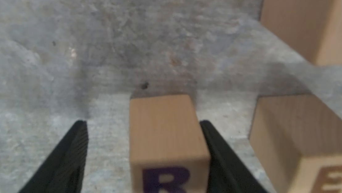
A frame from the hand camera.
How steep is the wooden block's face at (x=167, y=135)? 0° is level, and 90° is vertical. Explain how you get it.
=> Normal (right, down, forward): [-0.01, -0.71, -0.70]
Up: [0.16, 0.67, -0.72]
Result: 89 degrees.
